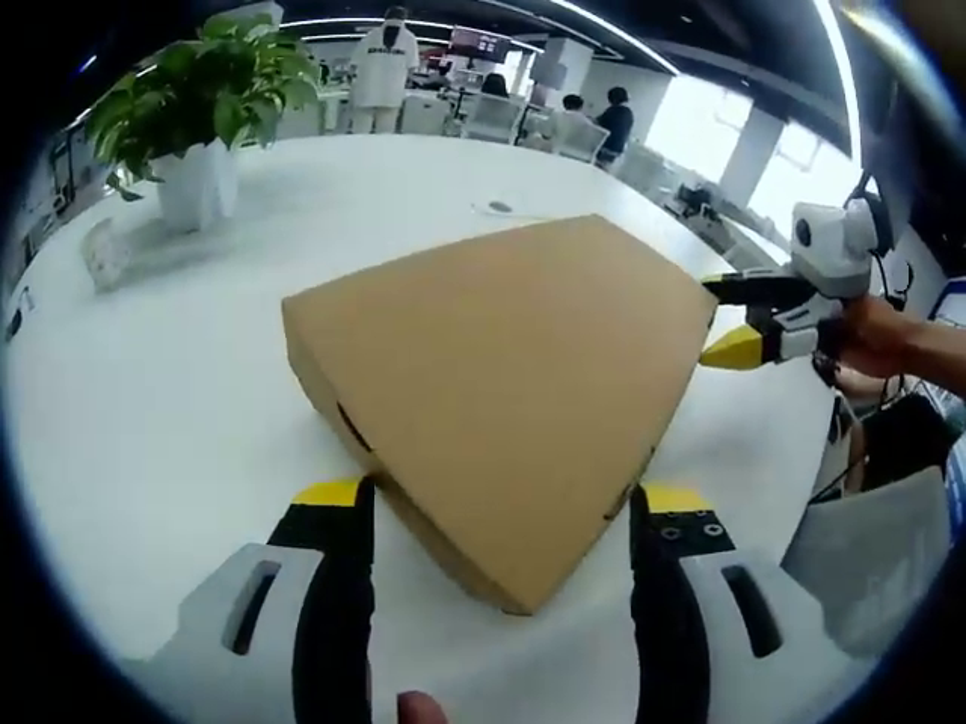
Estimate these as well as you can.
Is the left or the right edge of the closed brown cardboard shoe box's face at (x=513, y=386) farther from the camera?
the right edge
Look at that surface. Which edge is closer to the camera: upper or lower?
the lower edge
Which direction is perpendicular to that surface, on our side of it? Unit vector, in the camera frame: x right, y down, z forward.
x=0.22, y=-0.62, z=-0.75
